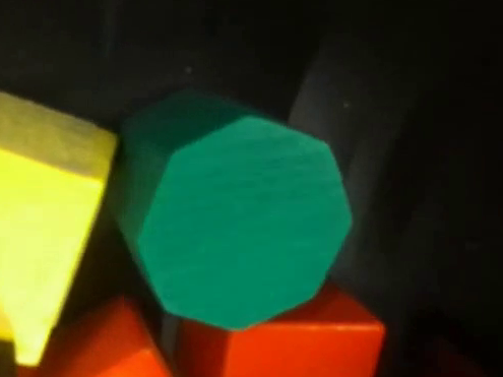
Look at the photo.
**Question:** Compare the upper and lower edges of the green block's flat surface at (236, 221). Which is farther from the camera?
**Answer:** the lower edge

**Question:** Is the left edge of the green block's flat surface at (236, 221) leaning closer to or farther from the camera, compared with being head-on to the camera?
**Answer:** closer to the camera

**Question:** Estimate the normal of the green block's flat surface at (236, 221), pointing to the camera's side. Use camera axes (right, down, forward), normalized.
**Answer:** [0.33, 0.31, -0.89]

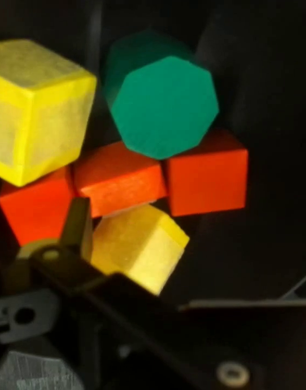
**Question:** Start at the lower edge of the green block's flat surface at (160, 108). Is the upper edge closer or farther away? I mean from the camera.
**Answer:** closer

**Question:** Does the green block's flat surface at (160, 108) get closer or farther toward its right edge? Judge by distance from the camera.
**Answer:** farther

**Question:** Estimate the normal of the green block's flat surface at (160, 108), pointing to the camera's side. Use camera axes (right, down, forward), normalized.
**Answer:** [0.18, 0.63, -0.76]

